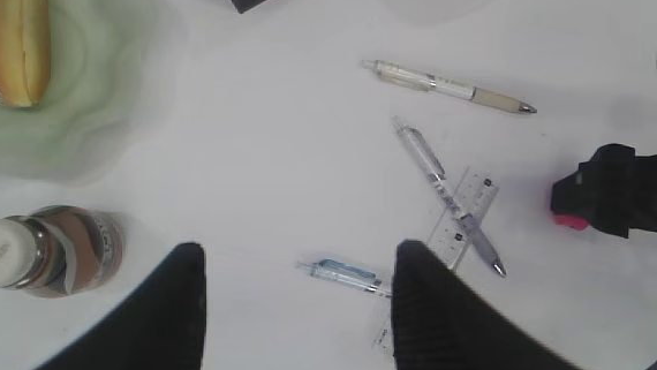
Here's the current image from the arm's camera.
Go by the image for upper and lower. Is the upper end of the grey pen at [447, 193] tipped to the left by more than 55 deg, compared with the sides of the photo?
no

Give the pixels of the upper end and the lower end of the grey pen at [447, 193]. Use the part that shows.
[397, 116] and [502, 278]

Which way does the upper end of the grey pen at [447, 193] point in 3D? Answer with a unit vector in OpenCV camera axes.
[-0.52, -0.85, 0.04]

